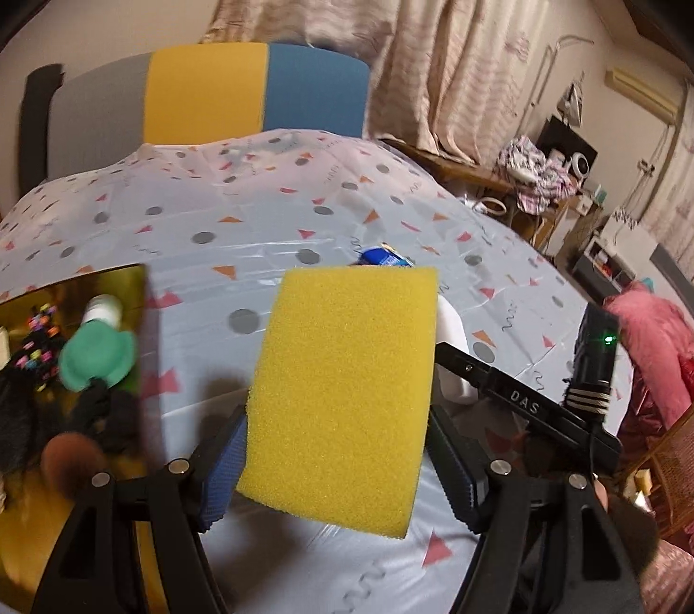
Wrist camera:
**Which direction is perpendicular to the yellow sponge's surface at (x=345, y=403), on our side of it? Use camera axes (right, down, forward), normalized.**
[-0.16, -0.54, -0.83]

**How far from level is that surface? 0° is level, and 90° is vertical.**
26°.

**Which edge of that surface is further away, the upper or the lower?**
Upper.

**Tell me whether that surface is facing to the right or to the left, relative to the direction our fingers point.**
Left.

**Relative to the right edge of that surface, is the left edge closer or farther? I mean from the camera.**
Farther.

